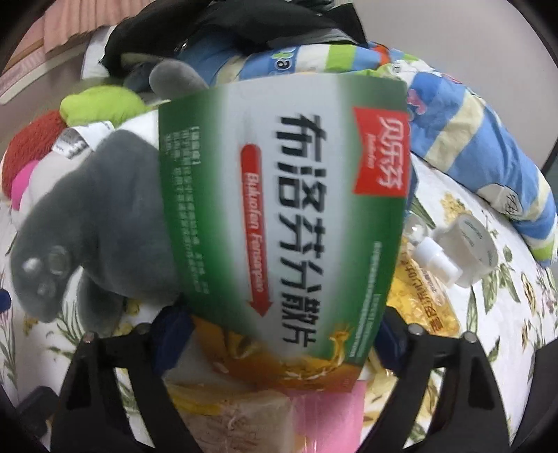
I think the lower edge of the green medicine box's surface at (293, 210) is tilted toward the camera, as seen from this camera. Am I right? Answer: no
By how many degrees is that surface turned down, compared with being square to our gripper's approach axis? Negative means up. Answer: 6
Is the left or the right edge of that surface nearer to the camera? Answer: right
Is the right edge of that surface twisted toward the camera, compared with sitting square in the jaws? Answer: yes
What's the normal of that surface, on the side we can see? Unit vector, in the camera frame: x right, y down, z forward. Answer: (-0.27, 0.33, -0.90)
